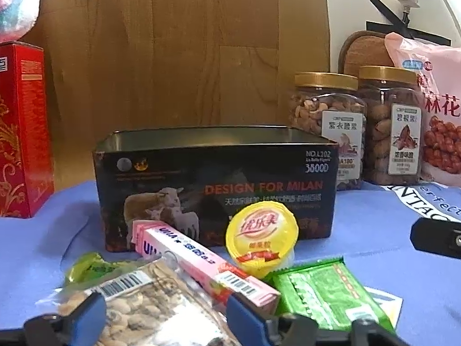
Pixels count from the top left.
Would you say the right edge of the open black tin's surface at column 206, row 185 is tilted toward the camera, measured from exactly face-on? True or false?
false
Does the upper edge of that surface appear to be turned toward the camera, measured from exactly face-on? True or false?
true
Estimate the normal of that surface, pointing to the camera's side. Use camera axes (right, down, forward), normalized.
[0.21, 0.24, -0.95]
